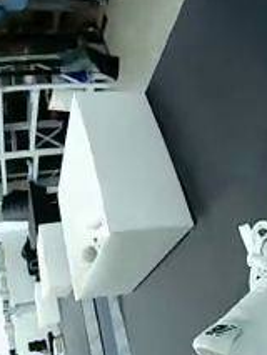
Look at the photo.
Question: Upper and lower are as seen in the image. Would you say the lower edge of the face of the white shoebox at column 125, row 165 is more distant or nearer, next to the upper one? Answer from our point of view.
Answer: nearer

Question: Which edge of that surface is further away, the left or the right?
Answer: right

